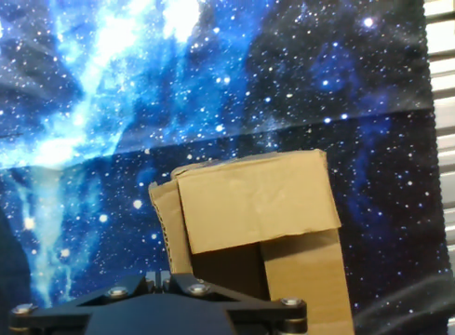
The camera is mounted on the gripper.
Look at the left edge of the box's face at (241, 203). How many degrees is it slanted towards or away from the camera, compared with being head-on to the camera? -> Towards by 5°.
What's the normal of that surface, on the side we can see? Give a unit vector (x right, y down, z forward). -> (0.06, -0.21, -0.98)
